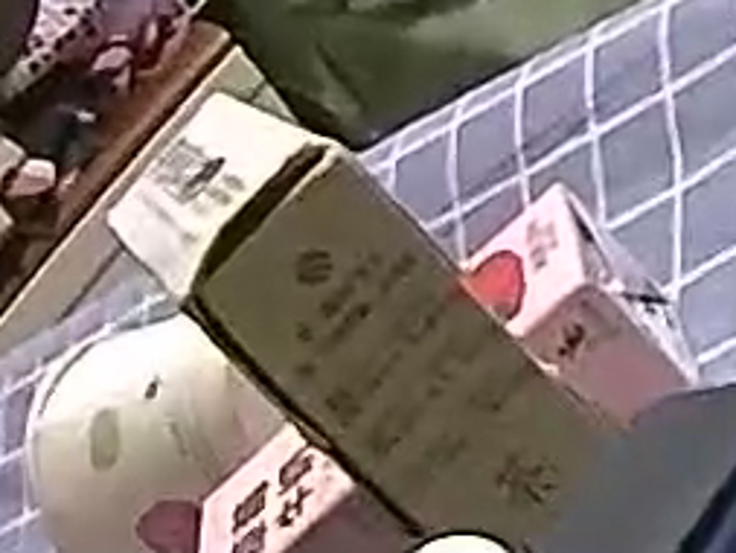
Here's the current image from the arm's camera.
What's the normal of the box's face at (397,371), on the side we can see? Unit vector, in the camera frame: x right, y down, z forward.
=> (0.18, 0.24, -0.95)
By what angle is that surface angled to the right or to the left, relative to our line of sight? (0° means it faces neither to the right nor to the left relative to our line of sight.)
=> 12° to the right
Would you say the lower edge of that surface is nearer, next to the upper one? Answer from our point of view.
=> no
